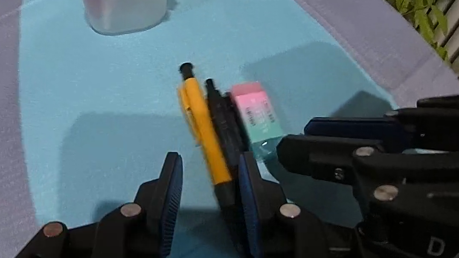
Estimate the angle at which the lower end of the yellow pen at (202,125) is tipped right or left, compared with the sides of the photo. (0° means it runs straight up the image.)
20 degrees right
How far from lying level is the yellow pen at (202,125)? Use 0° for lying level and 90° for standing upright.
1 degree
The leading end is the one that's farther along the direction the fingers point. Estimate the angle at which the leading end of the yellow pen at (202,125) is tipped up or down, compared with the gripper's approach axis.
40 degrees up
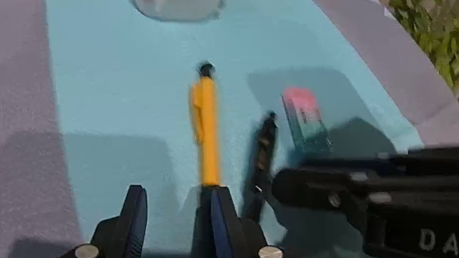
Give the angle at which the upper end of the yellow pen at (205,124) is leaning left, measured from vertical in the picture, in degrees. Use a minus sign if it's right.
4
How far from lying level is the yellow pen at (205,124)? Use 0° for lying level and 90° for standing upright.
1 degree
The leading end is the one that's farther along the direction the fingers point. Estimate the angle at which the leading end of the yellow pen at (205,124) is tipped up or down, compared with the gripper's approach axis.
42 degrees up
